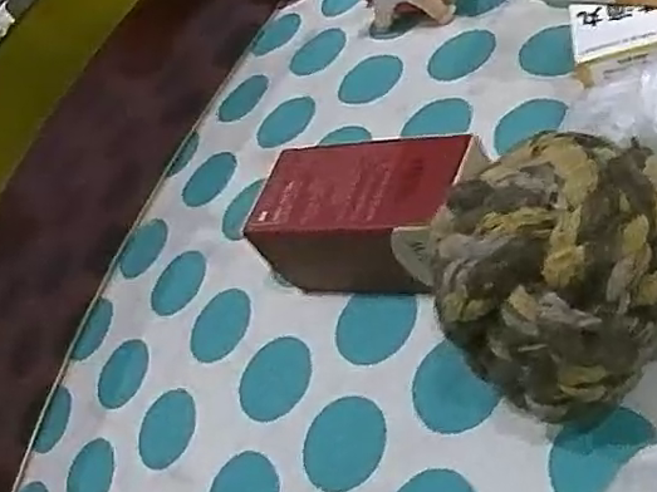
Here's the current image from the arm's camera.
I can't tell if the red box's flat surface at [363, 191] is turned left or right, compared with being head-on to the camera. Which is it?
Left
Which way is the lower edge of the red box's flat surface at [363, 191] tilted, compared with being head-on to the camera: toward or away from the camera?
Toward
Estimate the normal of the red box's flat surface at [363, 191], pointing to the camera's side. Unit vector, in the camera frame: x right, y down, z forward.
[-0.53, -0.54, -0.66]
